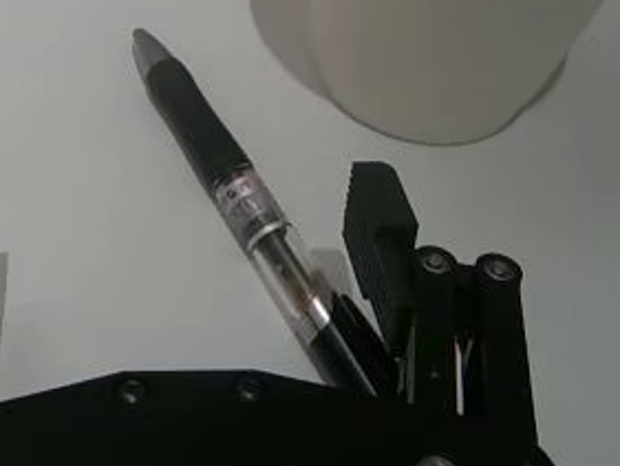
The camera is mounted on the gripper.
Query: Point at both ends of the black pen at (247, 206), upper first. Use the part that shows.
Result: (133, 31) and (373, 401)
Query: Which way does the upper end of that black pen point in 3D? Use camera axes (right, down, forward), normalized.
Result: [-0.53, -0.78, 0.34]
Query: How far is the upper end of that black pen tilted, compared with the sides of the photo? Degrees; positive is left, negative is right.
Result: 33
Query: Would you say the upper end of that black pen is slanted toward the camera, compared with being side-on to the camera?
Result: Nope.
